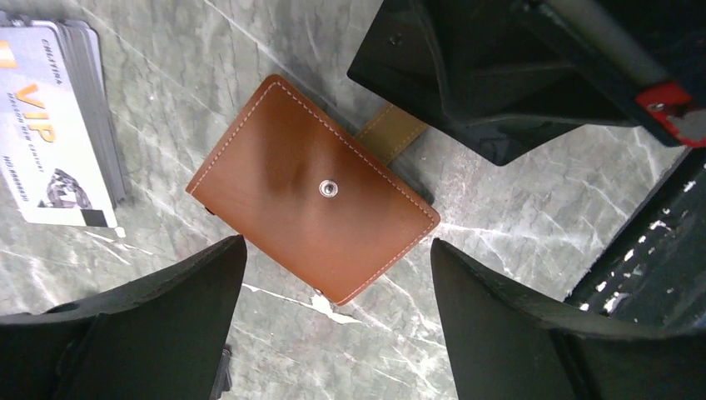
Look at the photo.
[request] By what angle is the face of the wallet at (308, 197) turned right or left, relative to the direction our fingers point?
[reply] 0°
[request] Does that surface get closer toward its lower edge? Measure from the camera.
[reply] No
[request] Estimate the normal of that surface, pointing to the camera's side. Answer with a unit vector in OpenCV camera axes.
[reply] [-0.01, 0.44, -0.90]
